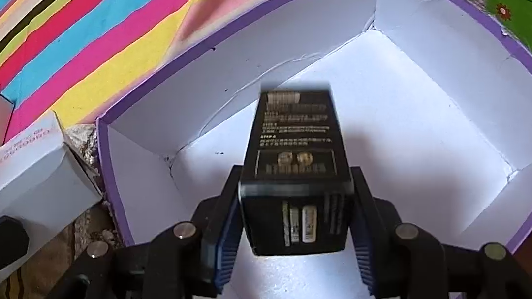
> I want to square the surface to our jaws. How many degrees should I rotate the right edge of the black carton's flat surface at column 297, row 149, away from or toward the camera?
0 degrees
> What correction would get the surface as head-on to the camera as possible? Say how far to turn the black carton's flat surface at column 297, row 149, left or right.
0 degrees
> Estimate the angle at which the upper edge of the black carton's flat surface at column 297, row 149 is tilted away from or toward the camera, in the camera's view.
46 degrees away from the camera
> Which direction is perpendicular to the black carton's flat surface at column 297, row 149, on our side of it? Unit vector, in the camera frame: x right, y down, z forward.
(-0.06, -0.72, -0.69)
